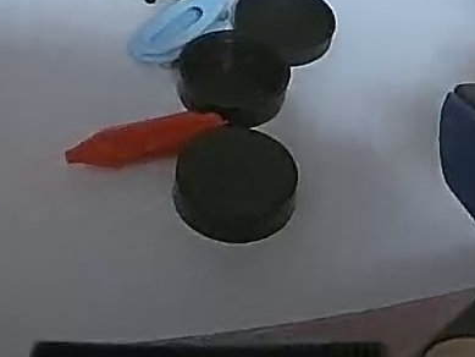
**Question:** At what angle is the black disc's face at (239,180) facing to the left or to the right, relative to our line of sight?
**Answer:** To the right by 8 deg.

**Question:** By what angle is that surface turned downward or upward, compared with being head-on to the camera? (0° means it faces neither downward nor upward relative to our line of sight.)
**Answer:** Upward by 36 deg.

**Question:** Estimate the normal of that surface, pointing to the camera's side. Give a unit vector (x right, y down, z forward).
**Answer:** x=0.11, y=-0.58, z=-0.80

